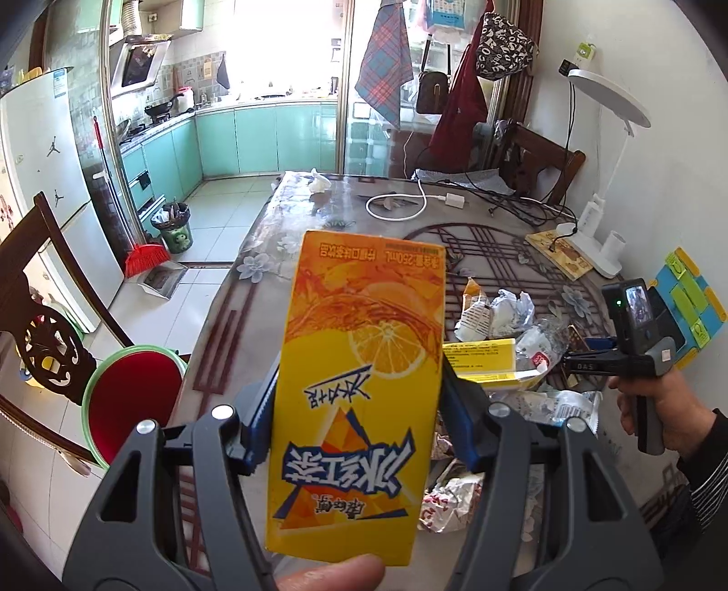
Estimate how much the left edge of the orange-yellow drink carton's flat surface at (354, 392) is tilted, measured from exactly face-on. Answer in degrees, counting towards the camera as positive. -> 1
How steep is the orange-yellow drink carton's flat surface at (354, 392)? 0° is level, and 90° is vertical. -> 27 deg
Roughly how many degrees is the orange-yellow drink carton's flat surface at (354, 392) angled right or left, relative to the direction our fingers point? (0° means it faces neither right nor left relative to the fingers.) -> 2 deg right
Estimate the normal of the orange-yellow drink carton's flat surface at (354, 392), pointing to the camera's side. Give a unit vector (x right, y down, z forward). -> x=0.04, y=-0.29, z=-0.96
